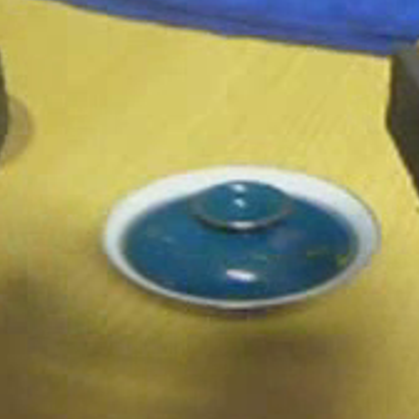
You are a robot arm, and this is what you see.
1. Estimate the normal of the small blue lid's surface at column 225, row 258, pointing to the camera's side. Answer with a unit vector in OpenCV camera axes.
(-0.01, -0.51, -0.86)
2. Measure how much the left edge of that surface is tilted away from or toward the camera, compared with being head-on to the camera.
0 deg
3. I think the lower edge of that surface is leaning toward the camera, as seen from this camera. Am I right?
yes
